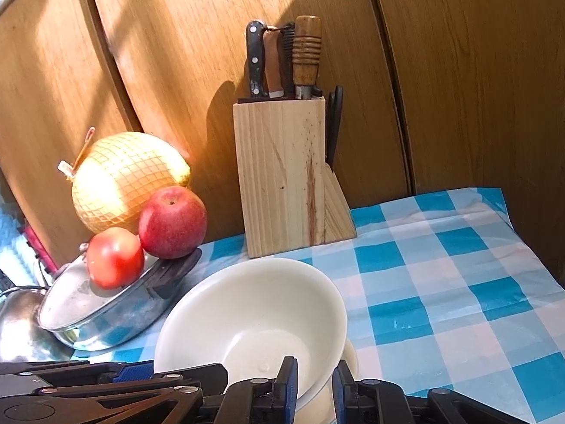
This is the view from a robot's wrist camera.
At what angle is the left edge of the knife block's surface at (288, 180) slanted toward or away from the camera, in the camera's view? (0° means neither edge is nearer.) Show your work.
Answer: Normal (right, down, forward): [-0.08, 0.42, -0.91]
Result: 4 degrees away
